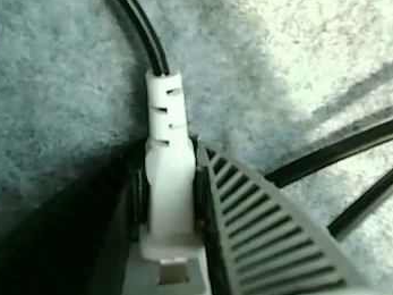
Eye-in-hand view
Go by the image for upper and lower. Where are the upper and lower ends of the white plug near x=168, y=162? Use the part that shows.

x=164, y=71 and x=173, y=259

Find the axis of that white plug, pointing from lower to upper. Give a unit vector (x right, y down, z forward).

[-0.03, -0.95, -0.31]

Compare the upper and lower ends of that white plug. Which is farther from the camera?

Lower.

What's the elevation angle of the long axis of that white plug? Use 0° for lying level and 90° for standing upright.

9°.

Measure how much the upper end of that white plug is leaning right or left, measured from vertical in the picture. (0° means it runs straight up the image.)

Left by 3°.

